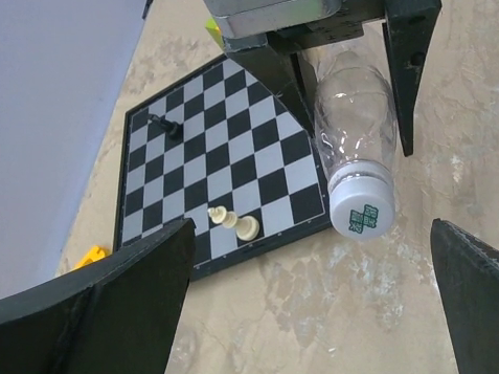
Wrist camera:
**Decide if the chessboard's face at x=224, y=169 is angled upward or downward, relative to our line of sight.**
Up

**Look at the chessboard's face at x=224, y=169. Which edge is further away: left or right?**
Left

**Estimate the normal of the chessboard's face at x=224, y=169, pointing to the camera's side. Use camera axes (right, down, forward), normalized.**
(-0.60, -0.36, -0.71)

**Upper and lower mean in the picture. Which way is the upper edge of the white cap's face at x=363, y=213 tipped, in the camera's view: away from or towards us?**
Towards

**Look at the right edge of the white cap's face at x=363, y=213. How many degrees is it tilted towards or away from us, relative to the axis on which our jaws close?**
3 degrees towards

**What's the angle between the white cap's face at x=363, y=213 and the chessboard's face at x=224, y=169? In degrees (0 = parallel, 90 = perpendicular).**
61 degrees

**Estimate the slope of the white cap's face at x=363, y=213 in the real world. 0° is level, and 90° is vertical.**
61 degrees

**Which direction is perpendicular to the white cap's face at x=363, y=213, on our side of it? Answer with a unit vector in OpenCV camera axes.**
(-0.21, 0.56, -0.80)

